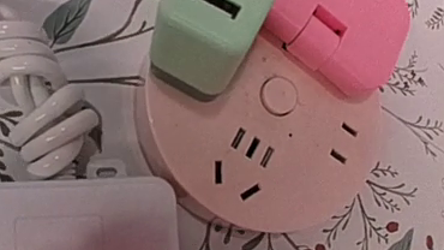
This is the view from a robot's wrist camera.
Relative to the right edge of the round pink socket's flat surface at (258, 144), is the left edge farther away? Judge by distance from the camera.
No.
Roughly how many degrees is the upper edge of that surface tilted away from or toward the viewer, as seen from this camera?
7° away.
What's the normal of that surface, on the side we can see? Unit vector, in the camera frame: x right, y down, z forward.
[0.30, -0.16, -0.94]
